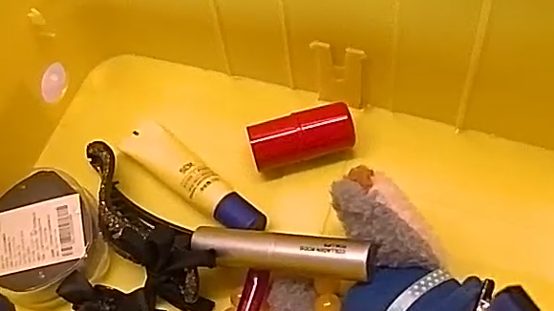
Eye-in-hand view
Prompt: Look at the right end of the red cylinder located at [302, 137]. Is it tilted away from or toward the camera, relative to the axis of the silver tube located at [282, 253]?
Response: away

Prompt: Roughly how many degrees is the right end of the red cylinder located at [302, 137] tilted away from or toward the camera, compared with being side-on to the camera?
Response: away by 5 deg

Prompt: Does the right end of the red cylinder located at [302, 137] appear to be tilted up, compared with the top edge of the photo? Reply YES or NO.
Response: YES

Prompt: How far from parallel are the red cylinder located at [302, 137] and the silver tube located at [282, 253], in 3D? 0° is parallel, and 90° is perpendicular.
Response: 33 deg

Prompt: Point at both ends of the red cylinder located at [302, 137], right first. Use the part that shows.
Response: [353, 121] and [251, 152]

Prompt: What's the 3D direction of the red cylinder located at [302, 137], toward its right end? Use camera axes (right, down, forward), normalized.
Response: [0.96, -0.29, 0.03]

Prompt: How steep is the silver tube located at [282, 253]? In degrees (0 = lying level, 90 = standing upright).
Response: 13 deg

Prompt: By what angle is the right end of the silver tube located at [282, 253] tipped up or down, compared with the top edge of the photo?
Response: down by 8 deg

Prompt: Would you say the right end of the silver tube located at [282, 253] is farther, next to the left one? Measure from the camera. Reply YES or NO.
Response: NO

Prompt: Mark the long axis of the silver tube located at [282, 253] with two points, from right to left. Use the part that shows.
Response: [374, 264] and [191, 239]

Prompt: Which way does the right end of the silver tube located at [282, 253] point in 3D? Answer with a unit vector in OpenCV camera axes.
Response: [0.90, 0.05, -0.43]

